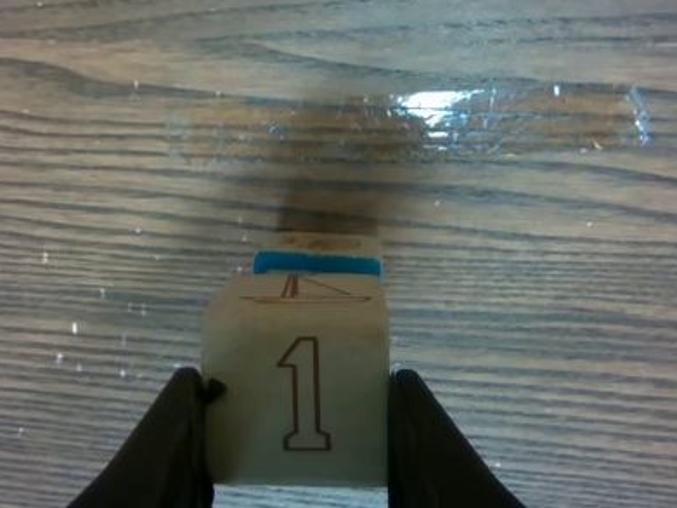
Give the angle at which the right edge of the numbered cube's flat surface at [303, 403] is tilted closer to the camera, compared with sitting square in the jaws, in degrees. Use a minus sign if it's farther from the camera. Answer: 1
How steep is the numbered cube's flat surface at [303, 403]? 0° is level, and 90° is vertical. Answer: 10°.
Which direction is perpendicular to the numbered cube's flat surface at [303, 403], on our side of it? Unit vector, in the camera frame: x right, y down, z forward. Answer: x=0.02, y=0.02, z=-1.00
